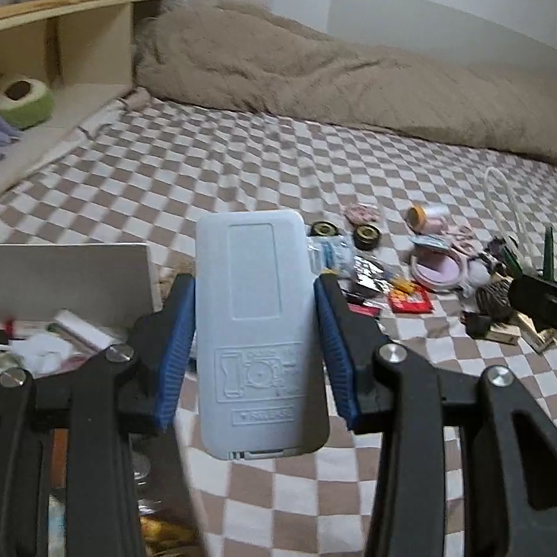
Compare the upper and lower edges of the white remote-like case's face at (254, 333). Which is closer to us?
the lower edge

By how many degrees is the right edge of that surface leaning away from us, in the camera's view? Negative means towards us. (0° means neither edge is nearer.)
2

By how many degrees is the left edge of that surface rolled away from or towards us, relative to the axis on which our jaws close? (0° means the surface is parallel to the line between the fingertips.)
1° towards us

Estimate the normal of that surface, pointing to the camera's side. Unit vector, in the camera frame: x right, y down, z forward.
(0.10, -0.34, -0.94)

